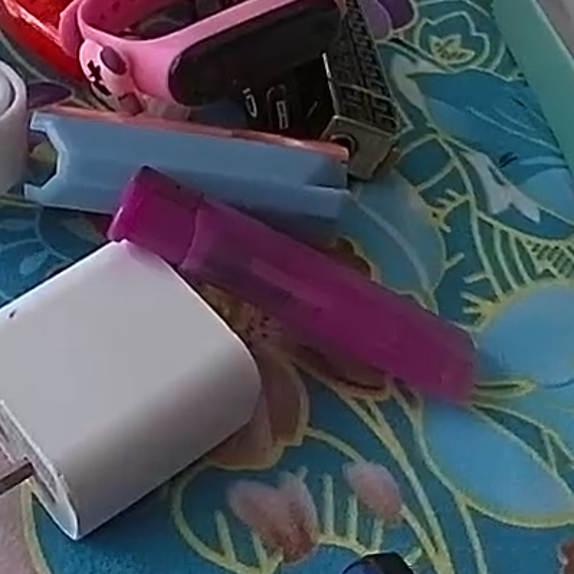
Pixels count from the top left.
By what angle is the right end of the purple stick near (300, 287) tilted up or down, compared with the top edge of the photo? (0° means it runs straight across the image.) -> 29 deg down
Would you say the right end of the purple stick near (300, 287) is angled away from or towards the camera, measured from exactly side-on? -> Away
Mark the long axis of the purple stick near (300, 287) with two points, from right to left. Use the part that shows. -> (474, 389) and (122, 190)
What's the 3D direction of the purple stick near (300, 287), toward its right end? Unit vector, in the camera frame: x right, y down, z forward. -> x=0.84, y=0.46, z=0.30
